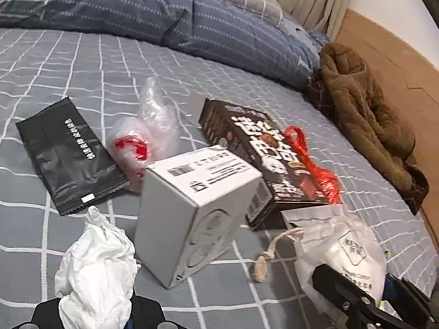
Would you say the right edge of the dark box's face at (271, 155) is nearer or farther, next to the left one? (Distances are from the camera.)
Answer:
farther
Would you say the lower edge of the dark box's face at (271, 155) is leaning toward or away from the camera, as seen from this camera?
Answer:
toward
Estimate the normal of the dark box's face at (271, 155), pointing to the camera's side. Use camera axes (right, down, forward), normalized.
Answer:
(0.41, -0.72, -0.56)
